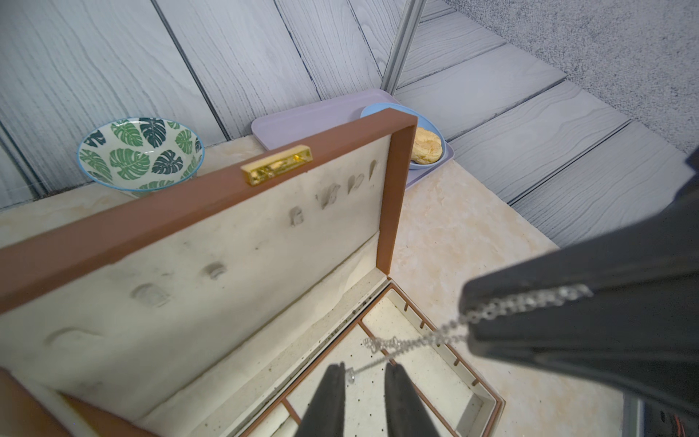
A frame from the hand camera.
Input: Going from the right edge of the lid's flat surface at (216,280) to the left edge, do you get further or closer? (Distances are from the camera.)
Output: closer
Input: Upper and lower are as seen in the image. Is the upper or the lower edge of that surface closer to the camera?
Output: upper
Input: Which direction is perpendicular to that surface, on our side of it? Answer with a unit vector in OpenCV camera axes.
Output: [0.71, 0.50, -0.50]
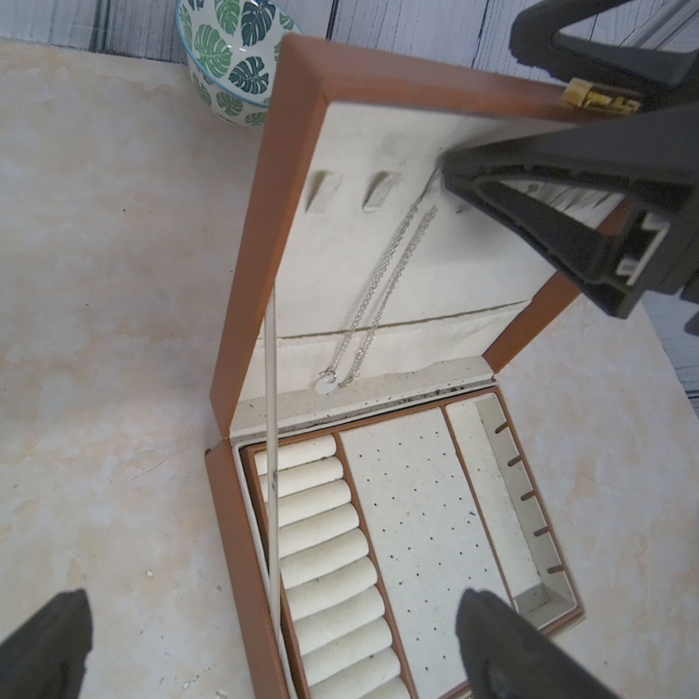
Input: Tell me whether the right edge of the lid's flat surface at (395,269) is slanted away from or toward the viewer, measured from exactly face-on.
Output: away
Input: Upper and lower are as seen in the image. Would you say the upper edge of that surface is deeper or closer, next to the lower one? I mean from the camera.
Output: closer
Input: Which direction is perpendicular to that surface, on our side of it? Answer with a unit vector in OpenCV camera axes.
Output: [0.44, 0.80, -0.41]
